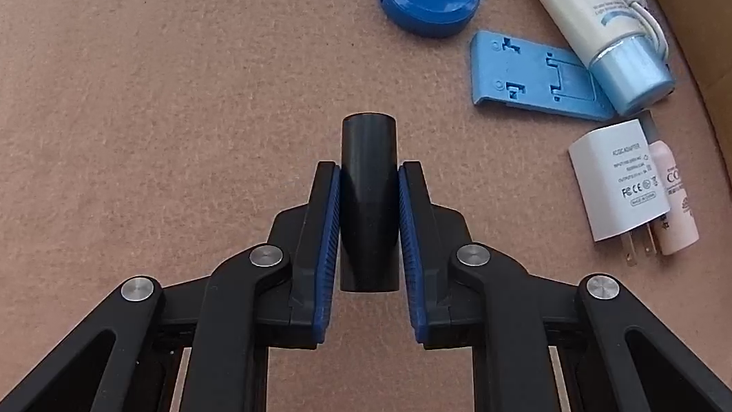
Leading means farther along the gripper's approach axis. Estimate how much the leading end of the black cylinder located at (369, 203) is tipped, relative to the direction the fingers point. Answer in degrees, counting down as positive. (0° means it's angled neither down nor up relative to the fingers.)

-48

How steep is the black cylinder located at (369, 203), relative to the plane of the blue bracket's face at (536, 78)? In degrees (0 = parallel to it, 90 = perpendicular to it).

6 deg.

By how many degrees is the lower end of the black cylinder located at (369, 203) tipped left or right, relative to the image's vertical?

3 deg left.

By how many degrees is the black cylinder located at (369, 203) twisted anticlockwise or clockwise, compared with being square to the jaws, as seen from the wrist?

4 deg clockwise.

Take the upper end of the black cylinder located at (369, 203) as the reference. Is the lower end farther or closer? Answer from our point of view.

Closer.

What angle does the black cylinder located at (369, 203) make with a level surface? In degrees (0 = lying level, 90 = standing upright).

4 deg.

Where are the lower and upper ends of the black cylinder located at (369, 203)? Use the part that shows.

(364, 292) and (374, 113)

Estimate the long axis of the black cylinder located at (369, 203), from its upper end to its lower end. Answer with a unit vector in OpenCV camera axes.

[-0.05, 0.99, -0.13]

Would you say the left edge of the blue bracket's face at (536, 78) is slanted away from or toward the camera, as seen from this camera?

Toward.

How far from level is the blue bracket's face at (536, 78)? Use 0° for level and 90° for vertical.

4 deg.

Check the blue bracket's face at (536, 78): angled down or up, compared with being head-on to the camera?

Up.

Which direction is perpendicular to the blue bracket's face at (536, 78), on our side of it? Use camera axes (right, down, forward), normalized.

[0.17, -0.22, -0.96]

